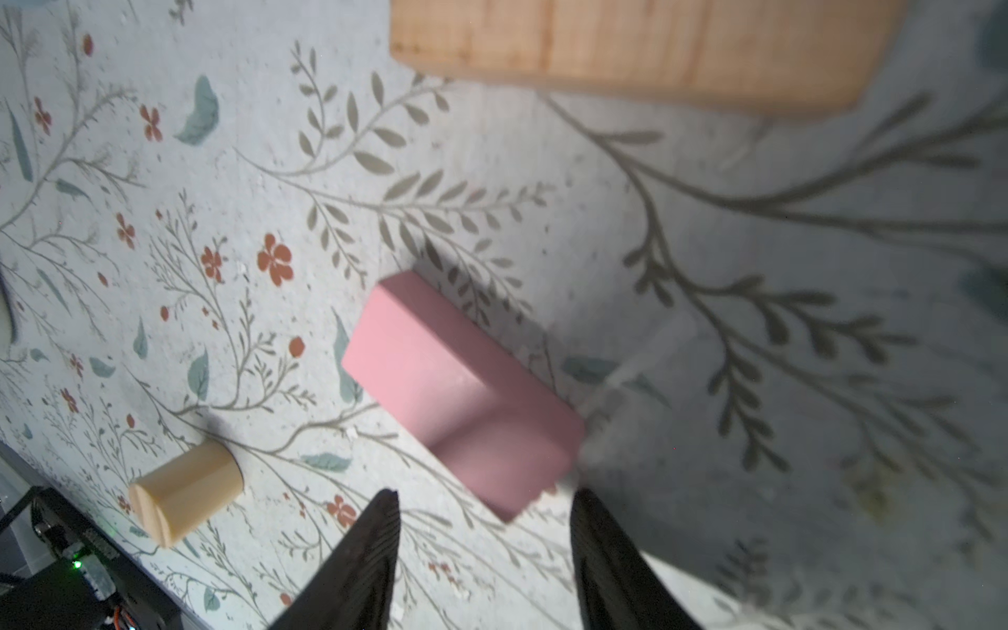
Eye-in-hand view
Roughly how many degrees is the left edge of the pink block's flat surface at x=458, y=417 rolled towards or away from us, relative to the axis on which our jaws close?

24° away

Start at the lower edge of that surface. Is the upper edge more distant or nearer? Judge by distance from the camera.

nearer

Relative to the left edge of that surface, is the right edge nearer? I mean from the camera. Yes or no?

yes

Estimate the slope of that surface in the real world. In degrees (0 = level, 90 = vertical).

1°

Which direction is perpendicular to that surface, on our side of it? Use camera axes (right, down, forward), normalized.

(-0.35, 0.28, -0.89)

